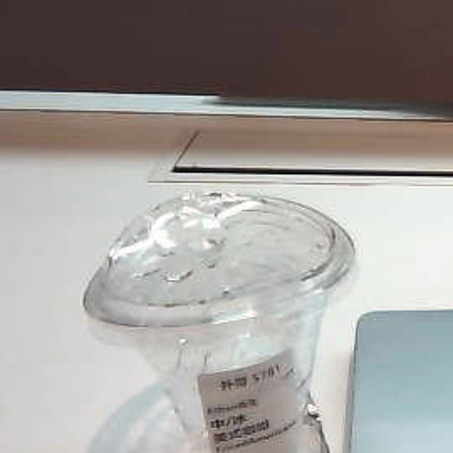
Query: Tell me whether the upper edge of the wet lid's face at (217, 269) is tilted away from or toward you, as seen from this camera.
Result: away
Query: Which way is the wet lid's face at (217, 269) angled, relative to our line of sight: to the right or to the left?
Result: left
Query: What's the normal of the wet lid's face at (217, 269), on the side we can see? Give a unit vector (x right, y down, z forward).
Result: (-0.09, -0.85, -0.52)
